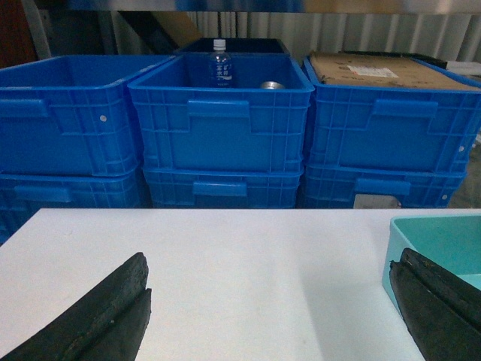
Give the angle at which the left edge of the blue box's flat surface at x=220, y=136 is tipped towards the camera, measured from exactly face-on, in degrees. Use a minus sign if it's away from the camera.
-7

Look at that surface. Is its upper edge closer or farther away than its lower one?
Closer.

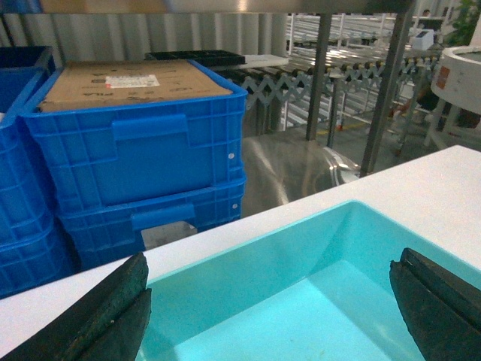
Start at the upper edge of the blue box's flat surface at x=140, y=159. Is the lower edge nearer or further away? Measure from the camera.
Further away.

